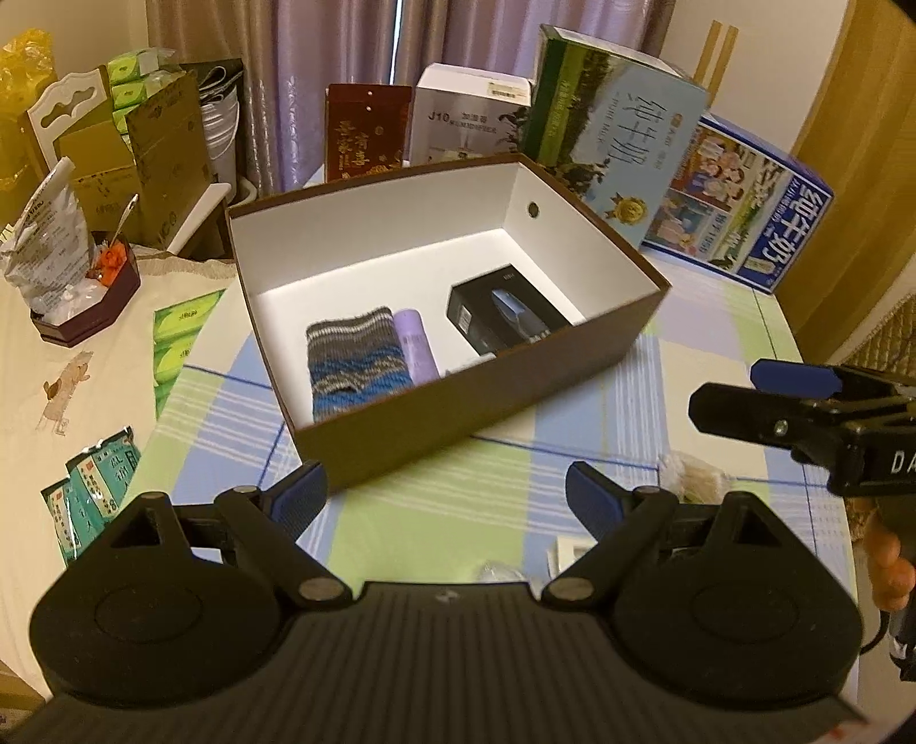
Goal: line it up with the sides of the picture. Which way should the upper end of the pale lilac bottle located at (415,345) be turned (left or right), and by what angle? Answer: Turn it right by 17°.
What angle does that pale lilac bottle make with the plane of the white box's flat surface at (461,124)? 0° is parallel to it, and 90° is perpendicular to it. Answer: 63°.
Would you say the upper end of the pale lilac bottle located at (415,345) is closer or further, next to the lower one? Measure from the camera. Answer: Further.
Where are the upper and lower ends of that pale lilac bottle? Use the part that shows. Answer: (404,308) and (426,382)
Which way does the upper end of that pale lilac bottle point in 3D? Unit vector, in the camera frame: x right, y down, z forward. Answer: (-0.30, -0.88, 0.36)
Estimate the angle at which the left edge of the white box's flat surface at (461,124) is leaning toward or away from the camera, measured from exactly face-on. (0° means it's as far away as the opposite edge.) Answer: Away by 6°.
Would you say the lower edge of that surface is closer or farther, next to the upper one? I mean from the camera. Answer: Farther.
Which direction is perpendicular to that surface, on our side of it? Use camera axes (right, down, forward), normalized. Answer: (-0.11, 0.80, -0.59)
